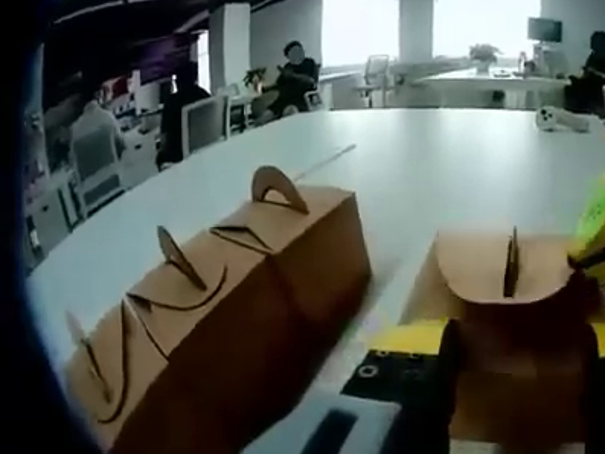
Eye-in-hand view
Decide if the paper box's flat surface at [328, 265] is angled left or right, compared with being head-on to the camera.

right

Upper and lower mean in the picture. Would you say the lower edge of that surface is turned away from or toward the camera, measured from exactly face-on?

away from the camera

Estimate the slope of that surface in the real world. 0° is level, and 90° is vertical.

89°

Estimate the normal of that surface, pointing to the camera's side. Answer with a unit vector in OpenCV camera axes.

(0.69, 0.15, -0.71)

